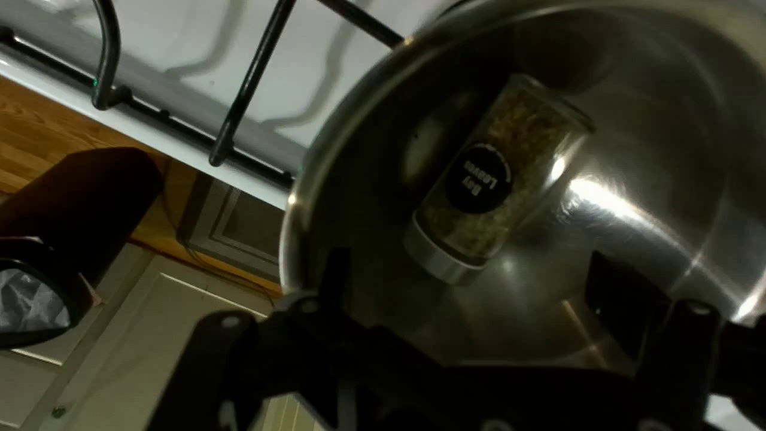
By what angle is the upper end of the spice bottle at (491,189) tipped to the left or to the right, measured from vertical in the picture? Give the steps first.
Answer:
Ends: upper (563,99); lower (425,271)
Result: to the right by 39°
